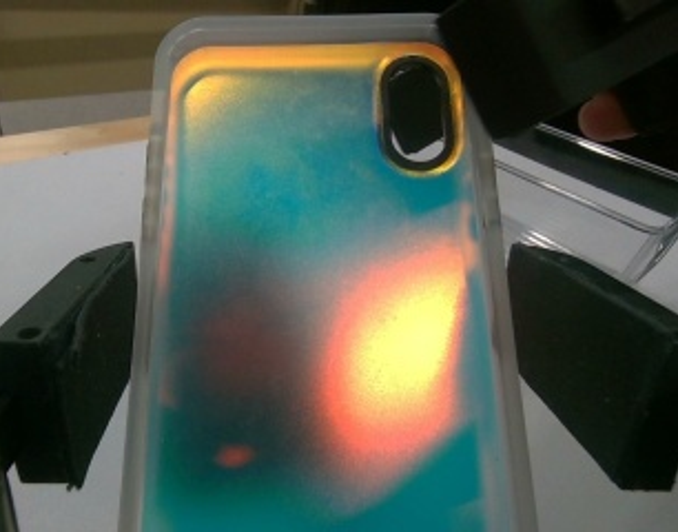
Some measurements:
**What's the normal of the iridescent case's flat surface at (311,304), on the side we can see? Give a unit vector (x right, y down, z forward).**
x=0.11, y=-0.24, z=-0.96

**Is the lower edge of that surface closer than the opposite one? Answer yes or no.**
yes

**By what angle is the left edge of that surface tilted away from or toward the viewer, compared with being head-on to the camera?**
3 degrees toward

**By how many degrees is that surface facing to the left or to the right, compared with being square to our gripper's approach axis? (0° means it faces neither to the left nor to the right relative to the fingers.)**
2 degrees left

